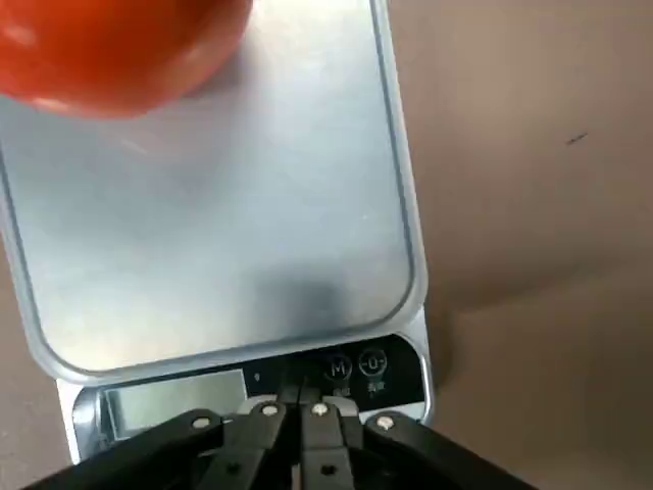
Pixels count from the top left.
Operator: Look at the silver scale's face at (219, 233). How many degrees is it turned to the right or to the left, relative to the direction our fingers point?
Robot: to the right by 5 degrees
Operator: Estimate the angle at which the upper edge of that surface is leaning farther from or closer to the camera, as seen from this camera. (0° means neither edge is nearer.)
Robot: closer to the camera by 1 degree
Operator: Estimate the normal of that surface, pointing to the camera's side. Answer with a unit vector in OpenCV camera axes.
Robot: x=0.06, y=0.04, z=-1.00
